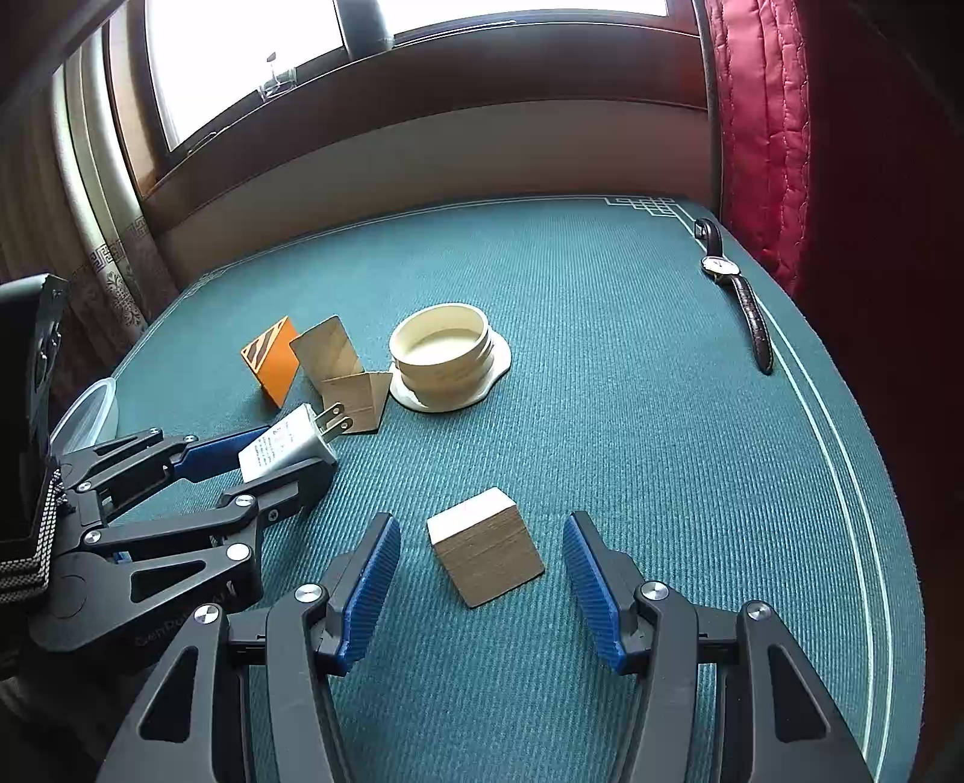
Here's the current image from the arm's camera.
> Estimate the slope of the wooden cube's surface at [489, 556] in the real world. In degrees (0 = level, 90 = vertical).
49°
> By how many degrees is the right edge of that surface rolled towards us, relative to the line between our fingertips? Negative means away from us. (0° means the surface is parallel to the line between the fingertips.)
-11
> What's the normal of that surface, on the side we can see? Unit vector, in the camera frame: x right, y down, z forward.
x=0.18, y=0.01, z=-0.98
